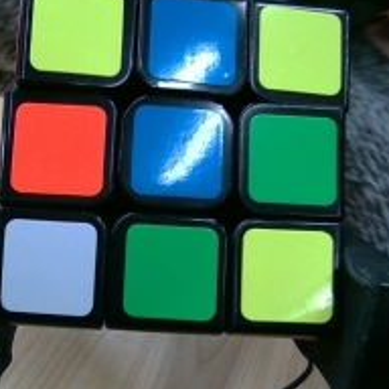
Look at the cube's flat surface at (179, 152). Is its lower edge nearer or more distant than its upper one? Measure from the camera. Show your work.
Normal (right, down, forward): [0.25, -0.08, -0.96]
Result: nearer
